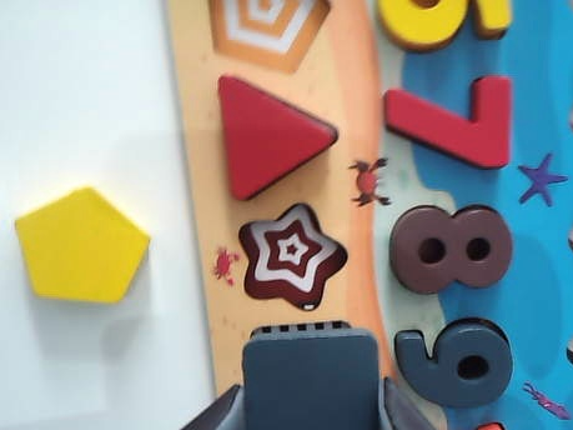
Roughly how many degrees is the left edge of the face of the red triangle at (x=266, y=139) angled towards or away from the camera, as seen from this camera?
away by 5 degrees
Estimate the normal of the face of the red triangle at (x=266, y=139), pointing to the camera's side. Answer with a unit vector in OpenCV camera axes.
[-0.05, 0.02, -1.00]
